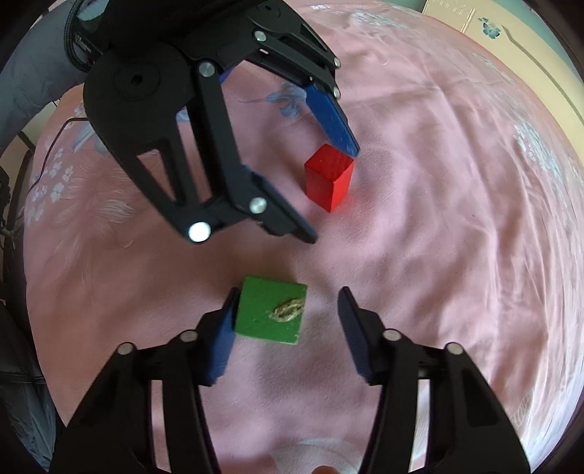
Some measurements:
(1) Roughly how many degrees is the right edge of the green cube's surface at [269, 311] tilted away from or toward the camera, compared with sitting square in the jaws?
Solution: Away from the camera by 2°
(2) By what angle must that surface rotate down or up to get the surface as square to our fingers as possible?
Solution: Turn it down by 30°
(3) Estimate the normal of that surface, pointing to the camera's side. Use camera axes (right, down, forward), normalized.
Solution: x=0.05, y=-0.27, z=-0.96
